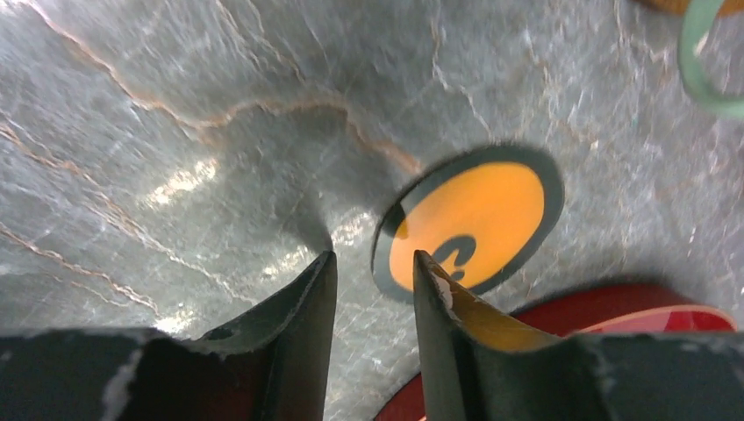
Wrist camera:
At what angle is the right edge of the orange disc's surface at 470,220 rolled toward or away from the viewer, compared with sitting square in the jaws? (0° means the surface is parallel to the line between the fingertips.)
away from the viewer by 15°
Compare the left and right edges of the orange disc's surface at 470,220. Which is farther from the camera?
the right edge
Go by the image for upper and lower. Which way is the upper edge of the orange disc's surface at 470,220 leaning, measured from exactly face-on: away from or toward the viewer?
toward the viewer
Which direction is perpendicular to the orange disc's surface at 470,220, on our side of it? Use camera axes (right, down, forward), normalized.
[0.25, 0.55, -0.79]
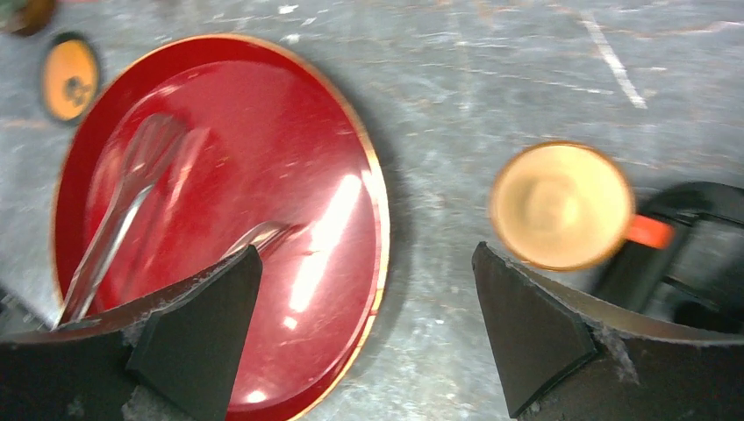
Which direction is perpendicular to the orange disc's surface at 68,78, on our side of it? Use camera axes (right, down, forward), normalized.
[-0.29, -0.02, -0.96]
